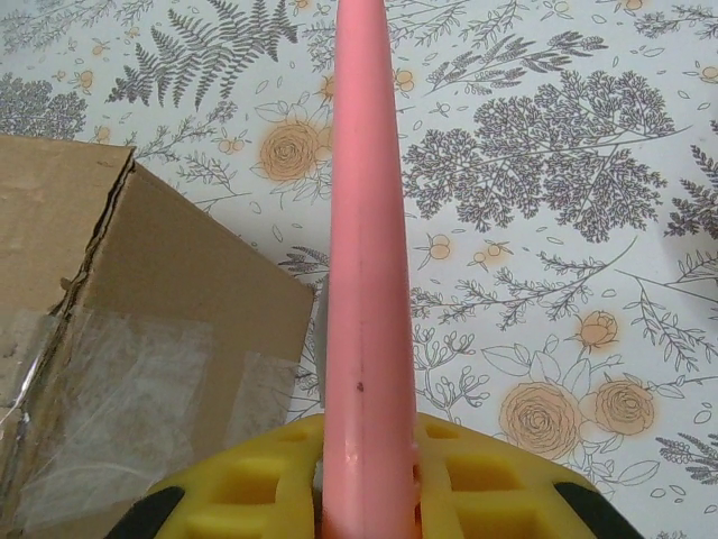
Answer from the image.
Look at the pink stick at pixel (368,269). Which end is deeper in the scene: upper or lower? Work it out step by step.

Ends: upper (366,0); lower (370,538)
Axis, lower to upper (right, down, forward): x=0.00, y=-0.96, z=0.26
Result: the upper end

